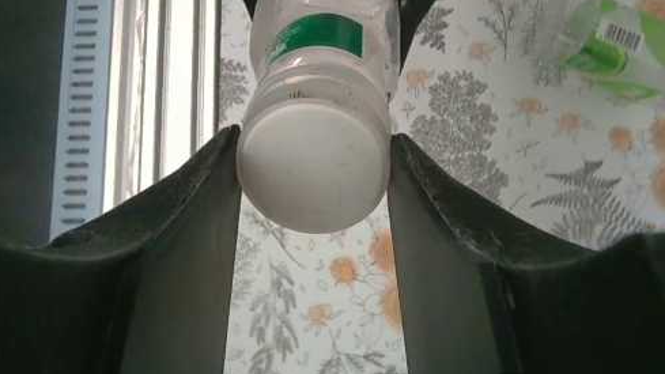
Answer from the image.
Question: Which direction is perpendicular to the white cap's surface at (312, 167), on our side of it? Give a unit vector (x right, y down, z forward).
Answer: x=-0.04, y=0.54, z=-0.84

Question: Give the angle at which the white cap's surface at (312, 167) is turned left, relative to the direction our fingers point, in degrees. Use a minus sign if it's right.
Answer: 4

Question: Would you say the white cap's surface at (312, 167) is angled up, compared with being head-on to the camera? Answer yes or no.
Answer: No.

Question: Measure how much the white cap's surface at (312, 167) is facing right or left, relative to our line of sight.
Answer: 5° left.

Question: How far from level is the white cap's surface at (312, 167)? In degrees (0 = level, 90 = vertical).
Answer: 33°.

